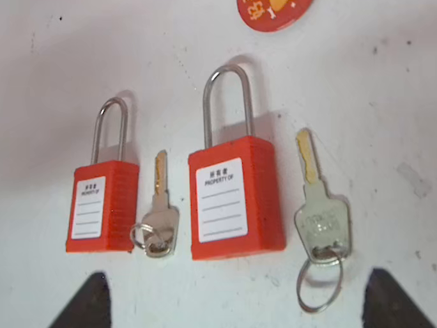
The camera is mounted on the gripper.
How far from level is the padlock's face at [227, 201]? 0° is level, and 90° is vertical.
0 degrees
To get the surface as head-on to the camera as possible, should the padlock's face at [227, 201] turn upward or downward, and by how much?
Turn it 6 degrees down
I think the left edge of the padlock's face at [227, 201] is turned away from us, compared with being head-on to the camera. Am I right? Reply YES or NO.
YES
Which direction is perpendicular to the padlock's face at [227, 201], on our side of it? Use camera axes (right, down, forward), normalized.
(-0.63, -0.14, -0.76)
